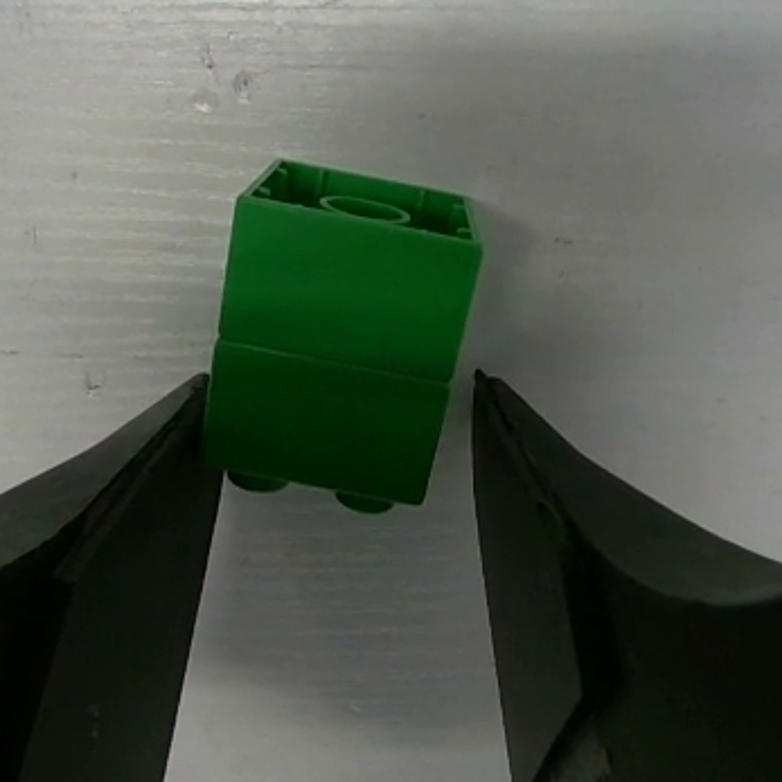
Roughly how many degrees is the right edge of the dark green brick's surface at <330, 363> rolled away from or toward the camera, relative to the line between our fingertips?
toward by 1 deg

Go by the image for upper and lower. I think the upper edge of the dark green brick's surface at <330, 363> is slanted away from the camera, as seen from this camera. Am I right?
nope

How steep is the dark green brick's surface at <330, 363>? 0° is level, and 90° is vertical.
1 deg

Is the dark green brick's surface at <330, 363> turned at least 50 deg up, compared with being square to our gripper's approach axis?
nope

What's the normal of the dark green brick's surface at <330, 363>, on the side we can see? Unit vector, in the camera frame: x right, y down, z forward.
[-0.01, 0.38, -0.92]

